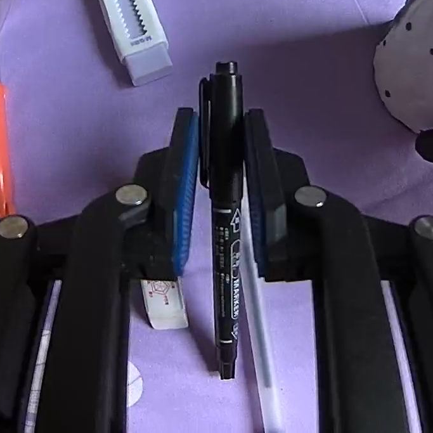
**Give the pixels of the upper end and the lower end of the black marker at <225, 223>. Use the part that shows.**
<222, 61> and <229, 380>

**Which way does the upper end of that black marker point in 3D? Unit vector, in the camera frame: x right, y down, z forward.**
(-0.02, -0.93, -0.38)

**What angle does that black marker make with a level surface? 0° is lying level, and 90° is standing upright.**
21°

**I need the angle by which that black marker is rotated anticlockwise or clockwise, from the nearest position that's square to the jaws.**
1° anticlockwise

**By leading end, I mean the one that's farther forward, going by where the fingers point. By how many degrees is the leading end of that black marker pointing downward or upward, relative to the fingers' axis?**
68° up

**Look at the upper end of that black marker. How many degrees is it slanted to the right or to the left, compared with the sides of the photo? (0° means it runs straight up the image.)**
1° left

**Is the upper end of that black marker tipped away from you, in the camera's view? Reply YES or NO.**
NO

